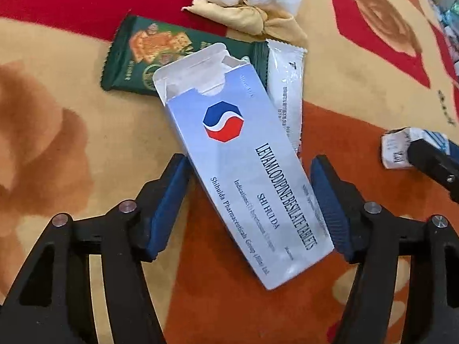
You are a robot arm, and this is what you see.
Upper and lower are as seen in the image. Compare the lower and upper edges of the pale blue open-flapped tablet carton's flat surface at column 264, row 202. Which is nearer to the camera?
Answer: upper
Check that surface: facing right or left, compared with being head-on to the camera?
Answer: right
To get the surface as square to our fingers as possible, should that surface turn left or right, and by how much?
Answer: turn it 14 degrees left
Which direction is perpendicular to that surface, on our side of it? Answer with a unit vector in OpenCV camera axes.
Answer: x=0.15, y=0.10, z=-0.98
